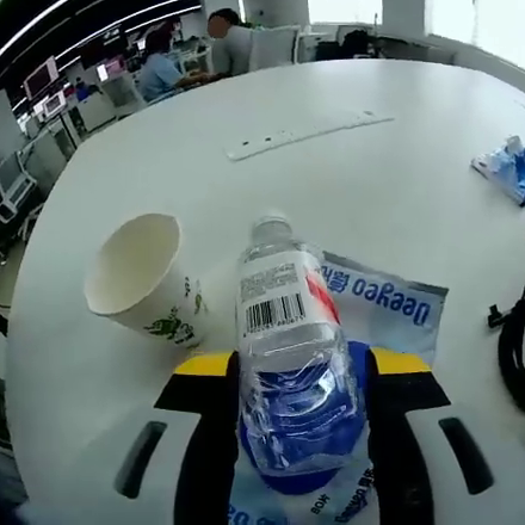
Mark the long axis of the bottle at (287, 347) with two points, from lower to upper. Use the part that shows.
(306, 476) and (271, 215)
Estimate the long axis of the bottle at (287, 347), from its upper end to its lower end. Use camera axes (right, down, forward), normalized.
[0.05, 0.79, -0.61]
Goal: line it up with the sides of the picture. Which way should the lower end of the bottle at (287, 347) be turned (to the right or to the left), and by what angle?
Turn it 8° to the left
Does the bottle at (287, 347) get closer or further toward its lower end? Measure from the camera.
Closer
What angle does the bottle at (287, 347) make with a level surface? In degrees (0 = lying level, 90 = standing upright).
2°
